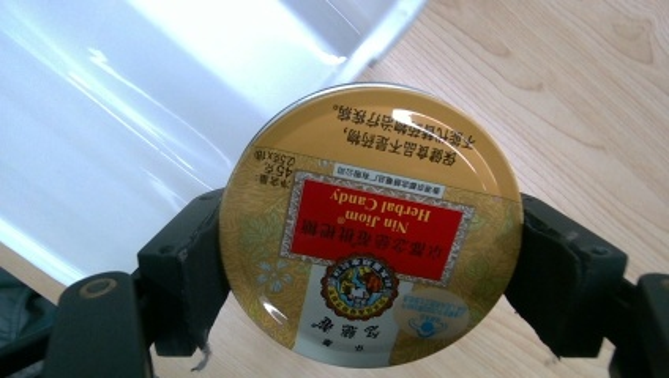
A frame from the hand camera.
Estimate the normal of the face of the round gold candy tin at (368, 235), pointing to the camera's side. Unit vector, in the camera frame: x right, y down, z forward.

(0.00, 0.30, -0.95)

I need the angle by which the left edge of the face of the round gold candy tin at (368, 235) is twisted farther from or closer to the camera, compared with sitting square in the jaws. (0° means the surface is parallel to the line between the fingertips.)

0 deg

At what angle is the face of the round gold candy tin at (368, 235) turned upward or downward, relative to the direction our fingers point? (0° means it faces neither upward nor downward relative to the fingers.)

1 deg up

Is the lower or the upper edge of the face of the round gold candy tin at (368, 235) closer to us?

upper

